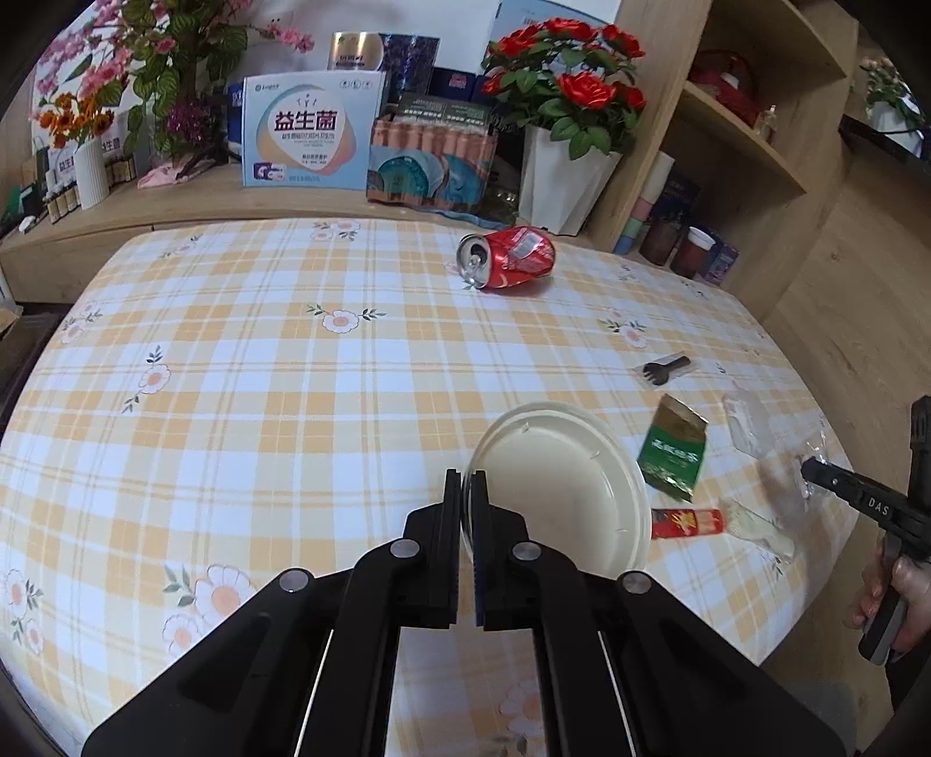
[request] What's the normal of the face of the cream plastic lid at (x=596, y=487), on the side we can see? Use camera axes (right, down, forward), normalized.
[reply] x=0.22, y=-0.51, z=-0.83
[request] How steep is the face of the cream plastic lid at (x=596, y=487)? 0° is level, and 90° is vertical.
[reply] 11 degrees.
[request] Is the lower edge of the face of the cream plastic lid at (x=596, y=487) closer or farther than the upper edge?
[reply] Closer.
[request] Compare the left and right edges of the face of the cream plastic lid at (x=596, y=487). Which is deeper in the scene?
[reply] Right.
